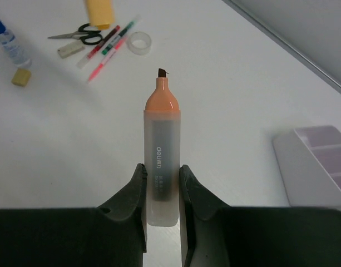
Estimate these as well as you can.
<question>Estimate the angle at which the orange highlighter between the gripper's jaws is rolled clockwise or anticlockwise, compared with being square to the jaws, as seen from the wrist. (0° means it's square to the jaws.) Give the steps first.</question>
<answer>Ends: upper (163, 69); lower (160, 226)
Axis, lower to upper (right, down, forward): [0.03, -0.98, -0.20]
Fingers: [-0.02, -0.74, 0.67]
Result: Clockwise by 2 degrees.</answer>
